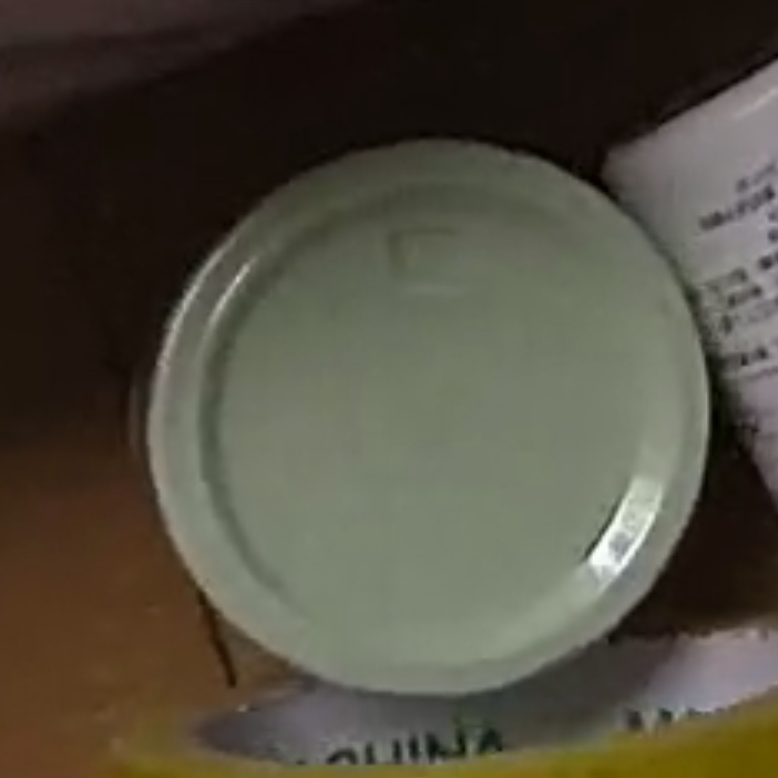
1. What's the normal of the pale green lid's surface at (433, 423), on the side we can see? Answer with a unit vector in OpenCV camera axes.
(0.18, 0.04, -0.98)
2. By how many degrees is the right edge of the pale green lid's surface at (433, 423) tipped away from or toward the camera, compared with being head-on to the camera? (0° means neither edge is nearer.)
12° away
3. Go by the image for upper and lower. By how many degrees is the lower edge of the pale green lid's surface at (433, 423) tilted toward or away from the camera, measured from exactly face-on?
3° away
